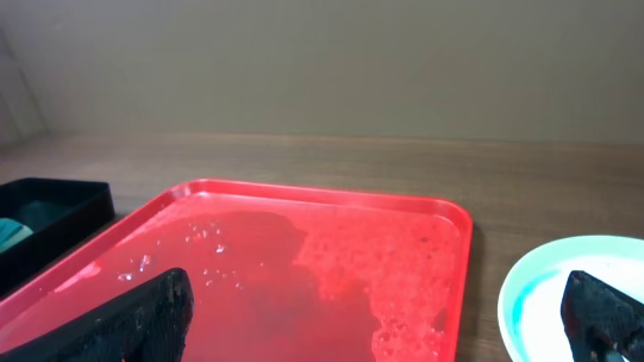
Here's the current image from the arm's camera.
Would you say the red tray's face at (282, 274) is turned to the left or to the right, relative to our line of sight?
left
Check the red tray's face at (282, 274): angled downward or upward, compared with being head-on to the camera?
up
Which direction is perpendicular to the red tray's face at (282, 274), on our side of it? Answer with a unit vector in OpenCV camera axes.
(-0.14, -0.87, -0.48)
